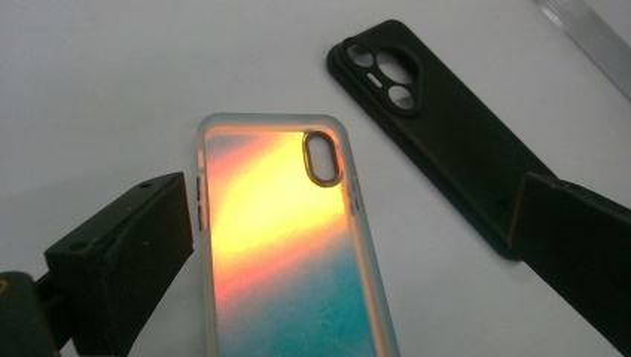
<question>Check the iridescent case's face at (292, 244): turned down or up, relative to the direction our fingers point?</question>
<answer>Up</answer>
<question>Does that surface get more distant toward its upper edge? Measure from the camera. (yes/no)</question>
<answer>Yes</answer>
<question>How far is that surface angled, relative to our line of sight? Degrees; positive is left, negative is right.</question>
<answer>-15</answer>
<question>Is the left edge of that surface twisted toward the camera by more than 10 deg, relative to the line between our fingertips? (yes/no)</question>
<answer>Yes</answer>
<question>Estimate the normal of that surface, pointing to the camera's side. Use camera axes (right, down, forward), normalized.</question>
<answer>x=0.31, y=-0.39, z=-0.86</answer>
